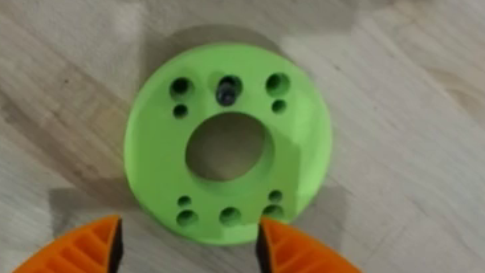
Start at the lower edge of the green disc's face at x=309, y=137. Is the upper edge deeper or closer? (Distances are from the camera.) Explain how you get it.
Normal (right, down, forward): [0.18, 0.30, -0.94]
Result: closer

